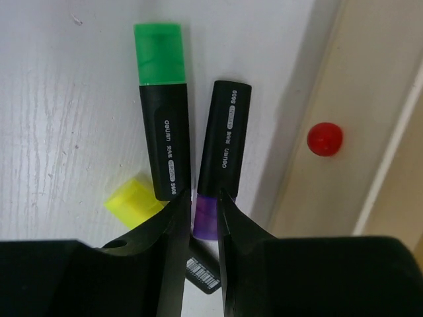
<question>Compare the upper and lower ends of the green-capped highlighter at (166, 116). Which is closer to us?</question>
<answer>The upper end.</answer>
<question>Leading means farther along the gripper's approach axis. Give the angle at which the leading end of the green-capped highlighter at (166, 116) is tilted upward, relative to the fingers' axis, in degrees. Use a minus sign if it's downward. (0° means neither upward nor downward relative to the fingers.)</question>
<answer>58</answer>
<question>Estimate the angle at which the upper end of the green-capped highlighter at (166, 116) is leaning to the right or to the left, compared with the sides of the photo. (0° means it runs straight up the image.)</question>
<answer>5° to the left.</answer>
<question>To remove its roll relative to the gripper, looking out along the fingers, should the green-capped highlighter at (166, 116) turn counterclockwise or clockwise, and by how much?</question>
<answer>Turn it 1° clockwise.</answer>
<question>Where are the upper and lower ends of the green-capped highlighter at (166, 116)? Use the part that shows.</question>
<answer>(158, 23) and (173, 199)</answer>
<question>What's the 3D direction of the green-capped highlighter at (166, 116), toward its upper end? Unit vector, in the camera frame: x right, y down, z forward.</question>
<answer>x=-0.03, y=-0.95, z=-0.31</answer>
